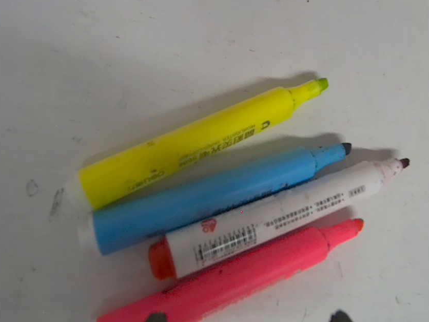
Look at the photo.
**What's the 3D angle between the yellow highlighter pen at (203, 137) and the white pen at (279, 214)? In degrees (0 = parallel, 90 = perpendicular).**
7°

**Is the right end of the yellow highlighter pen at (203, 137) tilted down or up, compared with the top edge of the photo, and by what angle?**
24° up

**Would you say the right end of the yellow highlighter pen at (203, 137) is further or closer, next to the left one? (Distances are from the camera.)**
Further

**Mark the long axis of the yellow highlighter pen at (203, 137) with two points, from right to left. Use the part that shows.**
(327, 81) and (67, 198)

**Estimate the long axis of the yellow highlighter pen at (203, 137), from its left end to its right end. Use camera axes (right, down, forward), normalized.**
x=0.88, y=-0.39, z=0.26

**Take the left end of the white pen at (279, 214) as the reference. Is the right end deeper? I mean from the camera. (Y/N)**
Y

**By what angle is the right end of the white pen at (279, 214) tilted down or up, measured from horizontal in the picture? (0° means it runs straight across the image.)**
23° up

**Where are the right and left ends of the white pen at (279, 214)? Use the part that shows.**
(408, 160) and (151, 268)

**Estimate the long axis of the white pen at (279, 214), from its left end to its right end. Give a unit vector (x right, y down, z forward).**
x=0.93, y=-0.28, z=0.25

